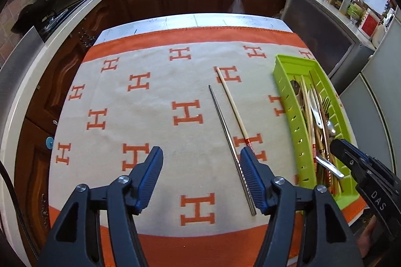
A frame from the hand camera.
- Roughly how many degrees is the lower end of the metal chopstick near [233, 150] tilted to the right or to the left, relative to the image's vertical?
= To the right by 19 deg
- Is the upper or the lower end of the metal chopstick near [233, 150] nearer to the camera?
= The lower end
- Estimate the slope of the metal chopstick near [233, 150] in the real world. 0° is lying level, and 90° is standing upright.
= 1 deg
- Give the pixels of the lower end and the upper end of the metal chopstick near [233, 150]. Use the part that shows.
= [254, 215] and [208, 84]
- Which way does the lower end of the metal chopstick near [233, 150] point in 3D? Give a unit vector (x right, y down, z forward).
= x=0.26, y=0.90, z=-0.34
